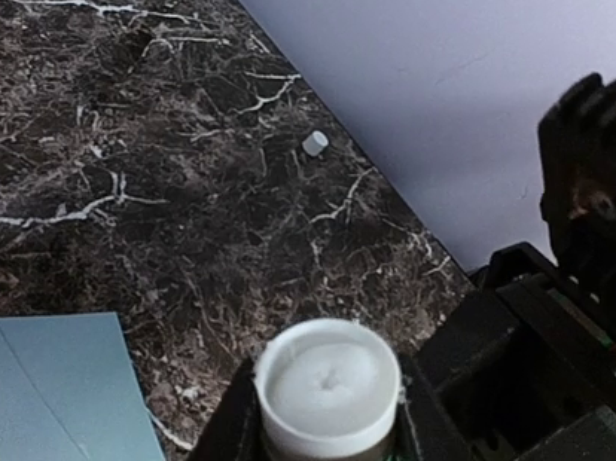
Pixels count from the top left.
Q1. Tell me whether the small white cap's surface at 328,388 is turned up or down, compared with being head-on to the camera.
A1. Up.

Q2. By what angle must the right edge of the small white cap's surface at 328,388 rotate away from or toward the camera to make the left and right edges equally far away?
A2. Turn it 2 deg toward the camera.

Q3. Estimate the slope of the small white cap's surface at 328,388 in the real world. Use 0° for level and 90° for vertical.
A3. 39 deg.

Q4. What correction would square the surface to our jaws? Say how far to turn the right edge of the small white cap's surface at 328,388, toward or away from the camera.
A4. Turn it 2 deg toward the camera.

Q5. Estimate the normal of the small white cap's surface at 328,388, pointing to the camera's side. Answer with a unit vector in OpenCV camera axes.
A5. x=-0.01, y=-0.47, z=-0.88

